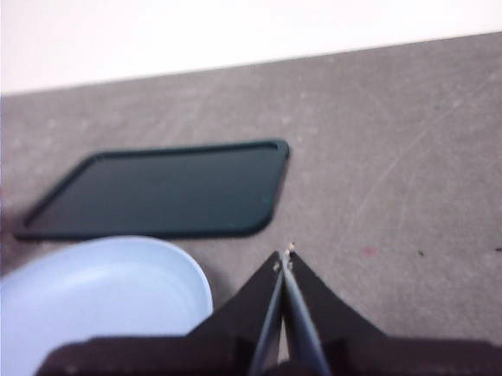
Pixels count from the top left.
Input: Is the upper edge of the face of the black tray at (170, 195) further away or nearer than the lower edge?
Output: Further away.
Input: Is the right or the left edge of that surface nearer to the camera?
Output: Right.
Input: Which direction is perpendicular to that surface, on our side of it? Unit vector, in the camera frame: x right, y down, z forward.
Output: [-0.21, -0.81, -0.54]
